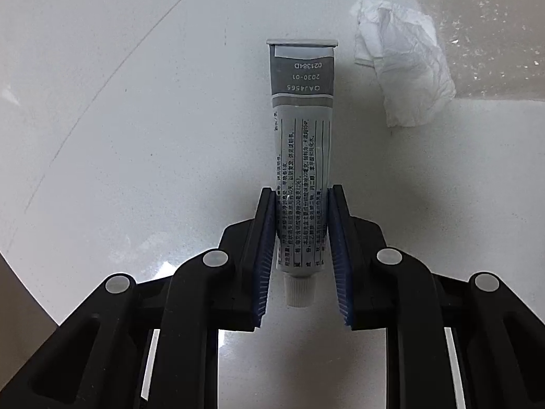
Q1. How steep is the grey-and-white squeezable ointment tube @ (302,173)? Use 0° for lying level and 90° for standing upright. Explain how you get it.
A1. Ends: upper (305,39); lower (299,306)
Axis, lower to upper (right, down, forward): (0.03, -0.99, -0.10)
Up: (0.00, -0.05, -1.00)
Result: 9 degrees

